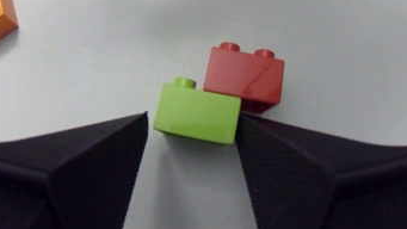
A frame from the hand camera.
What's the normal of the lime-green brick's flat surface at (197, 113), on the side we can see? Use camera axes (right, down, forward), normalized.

[0.02, -0.06, -1.00]

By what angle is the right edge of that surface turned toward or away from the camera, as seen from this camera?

0 degrees

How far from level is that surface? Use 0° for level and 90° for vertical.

4 degrees

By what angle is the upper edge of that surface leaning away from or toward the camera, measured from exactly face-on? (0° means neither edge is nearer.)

away by 4 degrees

